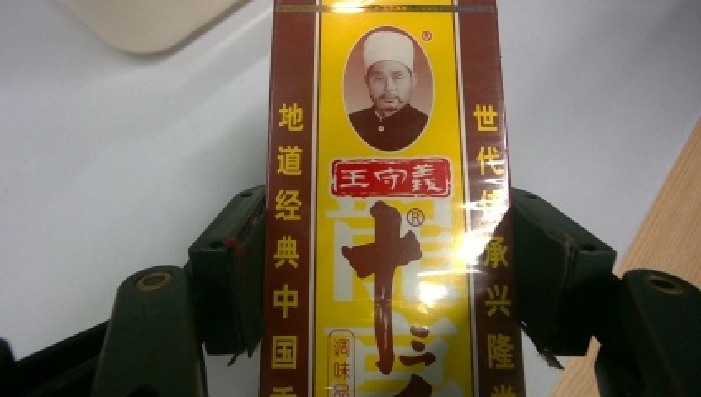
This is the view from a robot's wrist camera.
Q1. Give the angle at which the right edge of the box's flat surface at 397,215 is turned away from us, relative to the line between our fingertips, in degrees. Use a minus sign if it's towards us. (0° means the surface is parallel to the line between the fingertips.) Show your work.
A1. Normal (right, down, forward): (0.00, -0.17, -0.99)
Line between the fingertips: (1.00, 0.00, 0.00)
Result: 0

